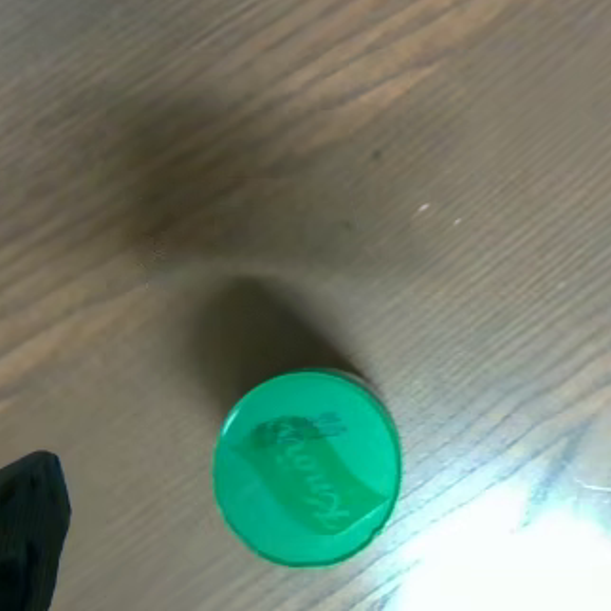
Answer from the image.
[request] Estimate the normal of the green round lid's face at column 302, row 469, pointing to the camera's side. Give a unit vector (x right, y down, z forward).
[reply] x=-0.09, y=-0.05, z=-1.00
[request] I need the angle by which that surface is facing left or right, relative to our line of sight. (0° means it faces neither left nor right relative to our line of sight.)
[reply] Left by 5 degrees
